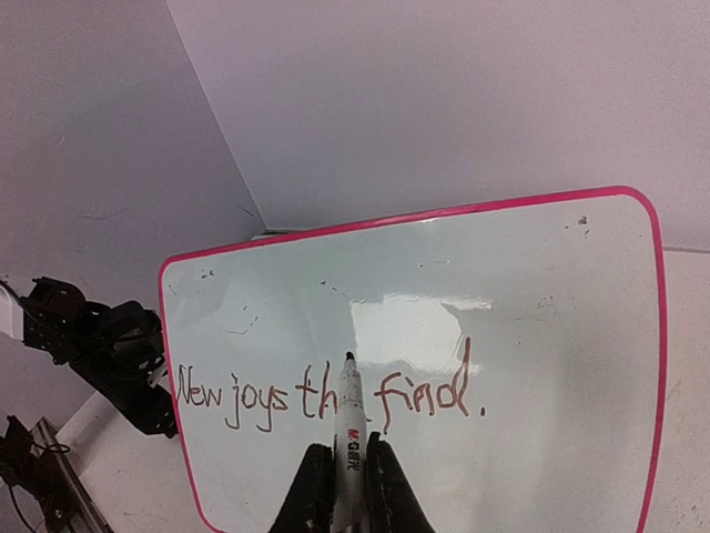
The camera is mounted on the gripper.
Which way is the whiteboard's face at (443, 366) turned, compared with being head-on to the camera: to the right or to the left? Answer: left
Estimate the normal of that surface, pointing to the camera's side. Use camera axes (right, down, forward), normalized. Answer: x=-0.38, y=0.00, z=-0.92
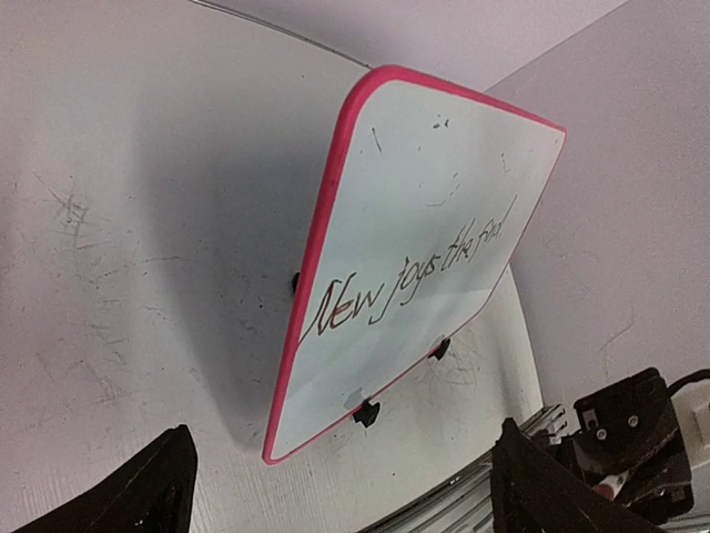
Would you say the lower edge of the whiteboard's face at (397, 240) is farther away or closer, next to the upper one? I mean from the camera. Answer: farther away
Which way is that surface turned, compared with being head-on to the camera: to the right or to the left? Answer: right
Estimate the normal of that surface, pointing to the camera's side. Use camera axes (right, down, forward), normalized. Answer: x=0.70, y=0.53, z=-0.47
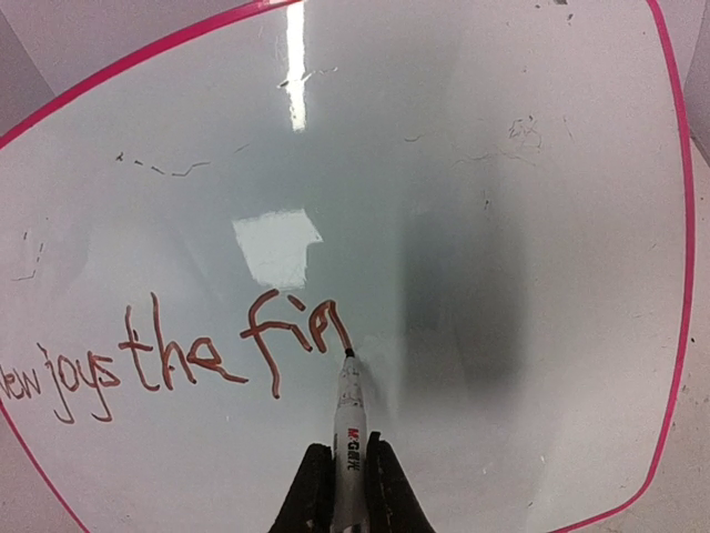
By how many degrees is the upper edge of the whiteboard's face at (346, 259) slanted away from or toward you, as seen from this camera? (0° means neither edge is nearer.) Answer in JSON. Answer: {"direction": "toward", "degrees": 15}
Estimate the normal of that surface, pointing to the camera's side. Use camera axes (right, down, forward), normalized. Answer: x=-0.02, y=0.27, z=-0.96
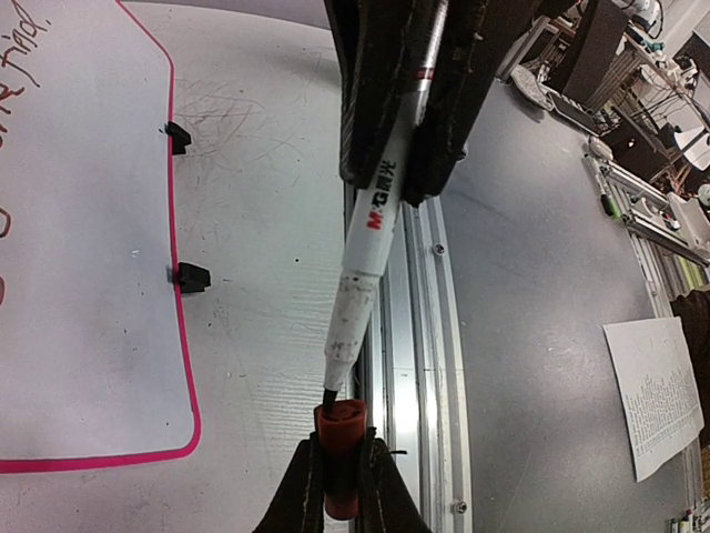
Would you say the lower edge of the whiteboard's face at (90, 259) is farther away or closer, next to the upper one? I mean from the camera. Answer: closer
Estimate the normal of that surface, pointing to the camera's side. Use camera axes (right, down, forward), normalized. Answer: x=0.91, y=-0.37, z=-0.18
